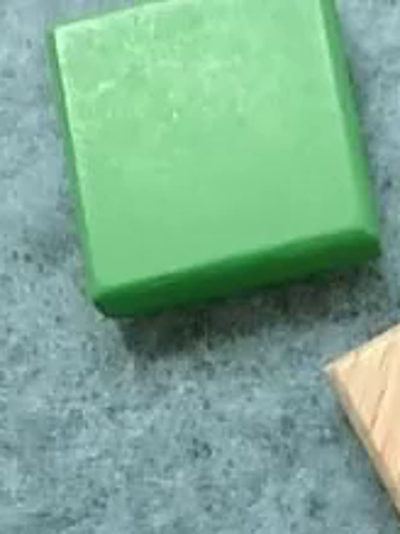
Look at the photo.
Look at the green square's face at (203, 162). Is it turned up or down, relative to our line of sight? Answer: up
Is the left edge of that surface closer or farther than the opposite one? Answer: farther
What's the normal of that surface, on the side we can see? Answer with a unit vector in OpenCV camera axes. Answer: x=-0.22, y=-0.33, z=-0.92
